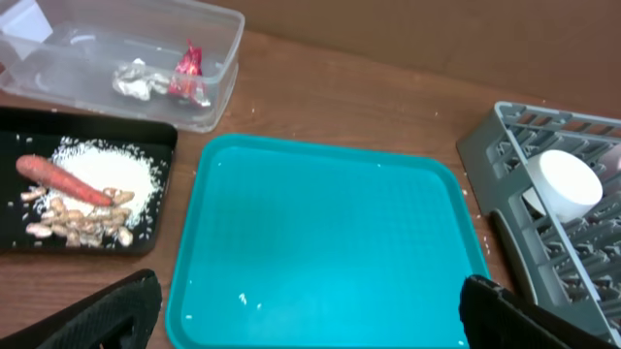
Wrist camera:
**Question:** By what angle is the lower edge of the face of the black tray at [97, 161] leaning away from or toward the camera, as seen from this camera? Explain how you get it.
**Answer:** Normal (right, down, forward): [0.20, -0.58, -0.79]
Result: Toward the camera by 39 degrees.

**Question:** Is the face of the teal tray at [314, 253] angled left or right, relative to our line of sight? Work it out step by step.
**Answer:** Normal (right, down, forward): [0.21, -0.57, -0.80]
Result: Right.

